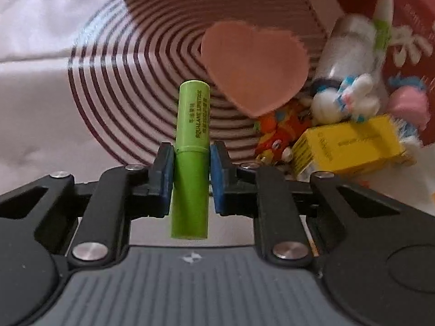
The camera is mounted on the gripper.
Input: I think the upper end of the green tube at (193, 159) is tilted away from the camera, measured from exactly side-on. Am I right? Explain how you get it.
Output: Ends: upper (196, 80); lower (190, 238)
Axis, lower to upper (right, down, forward): [0.00, -0.94, 0.35]
Result: Yes
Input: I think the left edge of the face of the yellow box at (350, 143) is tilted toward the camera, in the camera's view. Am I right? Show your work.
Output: Normal (right, down, forward): [0.19, -0.37, -0.91]
Result: Yes
